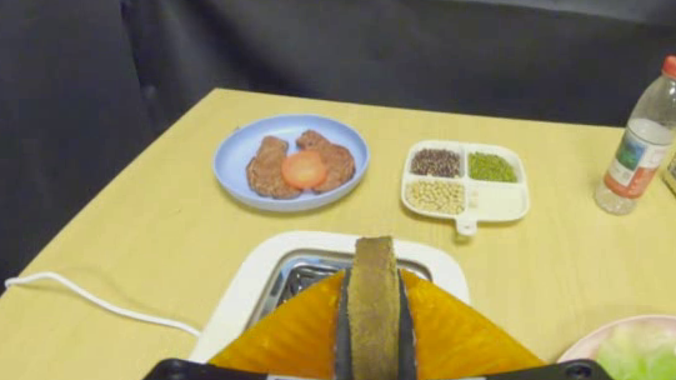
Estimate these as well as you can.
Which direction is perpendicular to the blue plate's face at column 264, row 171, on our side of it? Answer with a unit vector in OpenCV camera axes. x=-0.03, y=-0.69, z=-0.72
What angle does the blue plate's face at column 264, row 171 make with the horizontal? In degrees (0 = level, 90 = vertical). 2 deg
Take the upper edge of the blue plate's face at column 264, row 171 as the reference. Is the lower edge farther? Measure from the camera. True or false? False
